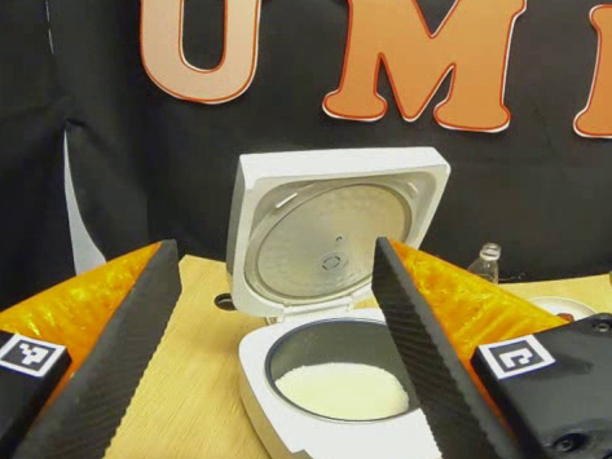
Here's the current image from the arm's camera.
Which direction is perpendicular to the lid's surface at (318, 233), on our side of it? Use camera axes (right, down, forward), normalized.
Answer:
(0.36, 0.63, -0.69)
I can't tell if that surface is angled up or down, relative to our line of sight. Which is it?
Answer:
Down
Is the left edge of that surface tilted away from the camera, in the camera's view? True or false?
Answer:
False
